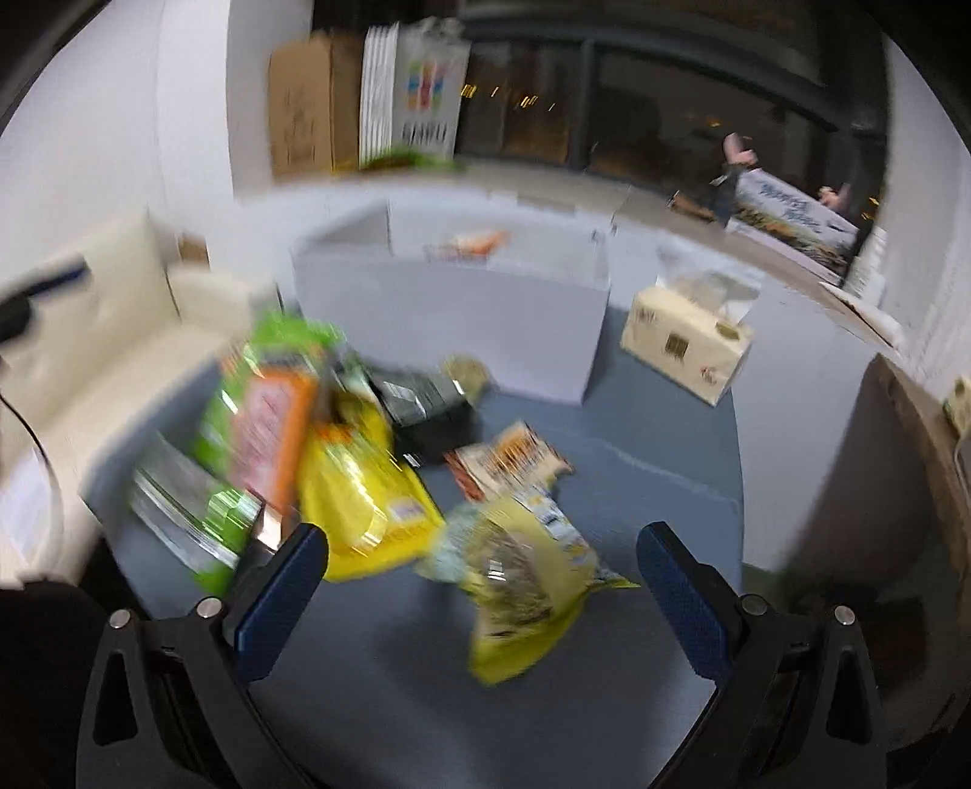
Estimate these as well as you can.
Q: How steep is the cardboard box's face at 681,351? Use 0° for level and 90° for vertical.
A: 90 degrees
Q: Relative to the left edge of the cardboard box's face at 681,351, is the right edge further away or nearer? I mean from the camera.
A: Nearer
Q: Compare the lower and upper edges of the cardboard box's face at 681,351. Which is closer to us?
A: The upper edge
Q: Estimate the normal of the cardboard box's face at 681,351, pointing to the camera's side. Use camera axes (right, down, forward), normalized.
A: [-0.73, 0.40, -0.55]
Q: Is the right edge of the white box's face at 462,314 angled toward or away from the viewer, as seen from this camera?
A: Toward the viewer
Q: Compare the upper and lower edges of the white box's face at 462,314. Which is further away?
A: The lower edge
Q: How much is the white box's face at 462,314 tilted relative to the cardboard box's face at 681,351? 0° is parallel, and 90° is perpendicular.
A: 34 degrees
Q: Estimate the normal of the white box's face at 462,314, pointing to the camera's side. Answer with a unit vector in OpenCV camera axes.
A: [-0.23, 0.62, -0.75]
